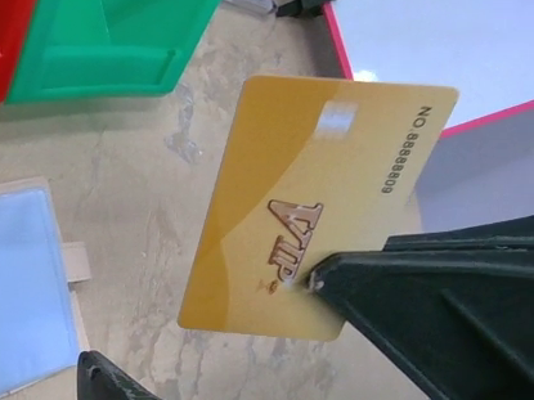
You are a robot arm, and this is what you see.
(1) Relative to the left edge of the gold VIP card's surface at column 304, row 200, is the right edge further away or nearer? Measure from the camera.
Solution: Further away
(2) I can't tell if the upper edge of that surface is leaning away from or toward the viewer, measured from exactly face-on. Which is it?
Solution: Toward
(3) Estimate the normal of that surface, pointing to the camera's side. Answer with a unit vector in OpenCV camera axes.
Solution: (0.27, 0.42, -0.87)
